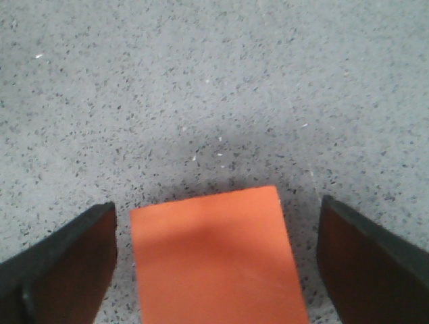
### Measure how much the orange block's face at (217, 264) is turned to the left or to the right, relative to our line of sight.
To the right by 4 degrees

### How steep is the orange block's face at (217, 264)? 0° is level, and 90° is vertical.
1 degree

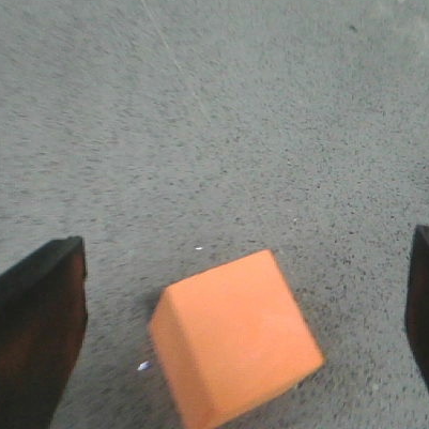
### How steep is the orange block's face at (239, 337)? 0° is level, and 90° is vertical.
1 degree

